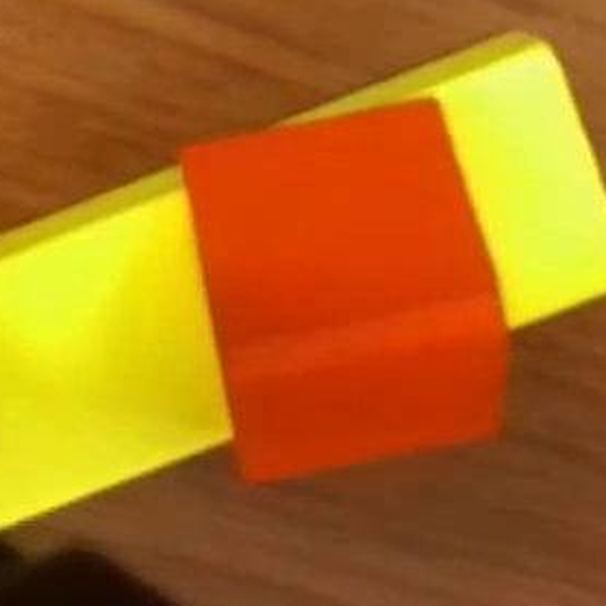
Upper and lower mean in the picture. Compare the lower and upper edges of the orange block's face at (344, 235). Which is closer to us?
lower
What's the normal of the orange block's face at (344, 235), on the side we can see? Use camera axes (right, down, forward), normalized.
x=-0.07, y=-0.47, z=-0.88
